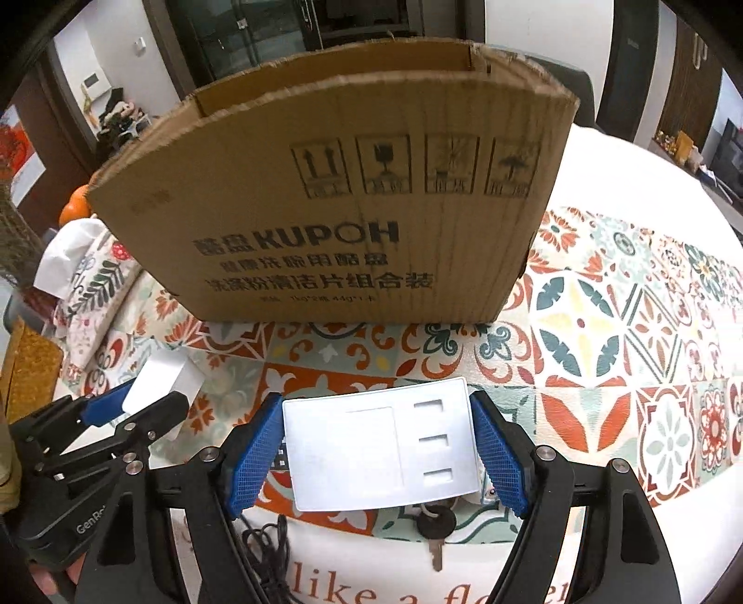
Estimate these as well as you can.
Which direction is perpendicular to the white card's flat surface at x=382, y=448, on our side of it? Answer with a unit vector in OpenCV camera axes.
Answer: (-0.08, -0.38, -0.92)
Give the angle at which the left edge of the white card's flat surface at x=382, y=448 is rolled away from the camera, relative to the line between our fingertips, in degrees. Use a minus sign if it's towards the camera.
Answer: 4
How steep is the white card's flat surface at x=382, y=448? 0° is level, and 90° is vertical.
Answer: 10°.
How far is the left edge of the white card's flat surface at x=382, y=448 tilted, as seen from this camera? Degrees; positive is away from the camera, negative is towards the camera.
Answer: 2
